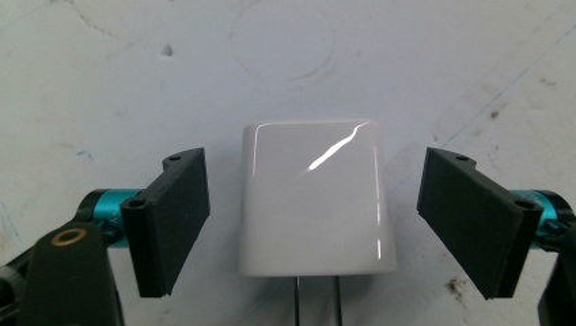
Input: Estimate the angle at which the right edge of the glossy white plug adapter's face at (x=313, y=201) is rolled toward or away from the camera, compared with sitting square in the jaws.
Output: 0 degrees.
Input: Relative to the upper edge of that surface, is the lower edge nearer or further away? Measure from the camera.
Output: Nearer.
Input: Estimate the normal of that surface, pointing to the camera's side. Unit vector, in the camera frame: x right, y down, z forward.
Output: (0.01, -0.31, -0.95)
